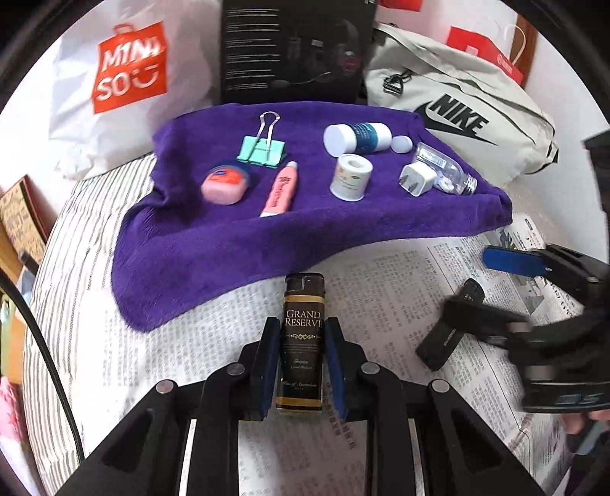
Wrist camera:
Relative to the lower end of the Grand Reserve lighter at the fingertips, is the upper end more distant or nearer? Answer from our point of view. more distant
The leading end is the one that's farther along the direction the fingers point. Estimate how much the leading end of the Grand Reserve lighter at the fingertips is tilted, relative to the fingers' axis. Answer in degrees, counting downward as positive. -43
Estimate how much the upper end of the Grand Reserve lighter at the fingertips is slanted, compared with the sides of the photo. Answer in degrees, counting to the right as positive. 1
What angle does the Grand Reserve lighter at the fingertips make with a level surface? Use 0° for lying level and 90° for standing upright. 3°
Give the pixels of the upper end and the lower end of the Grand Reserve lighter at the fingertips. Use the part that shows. <303, 272> and <300, 413>
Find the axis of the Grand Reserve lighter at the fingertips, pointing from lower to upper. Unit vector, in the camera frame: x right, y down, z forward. (0.01, -0.82, 0.58)
